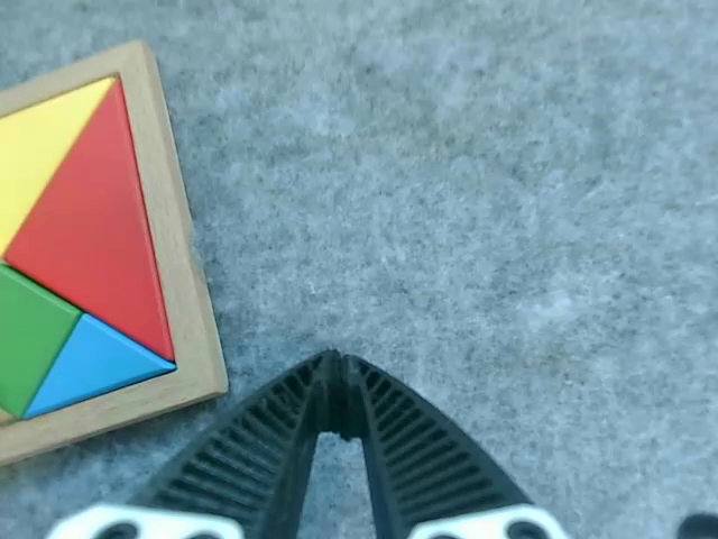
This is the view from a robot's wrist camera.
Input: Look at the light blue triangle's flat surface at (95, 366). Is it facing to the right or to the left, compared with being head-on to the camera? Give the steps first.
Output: Normal (right, down, forward): x=-0.16, y=-0.19, z=-0.97
Result: to the left
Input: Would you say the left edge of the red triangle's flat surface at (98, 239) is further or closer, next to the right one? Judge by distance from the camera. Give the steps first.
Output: Normal (right, down, forward): x=-0.15, y=-0.23, z=-0.96
Result: further
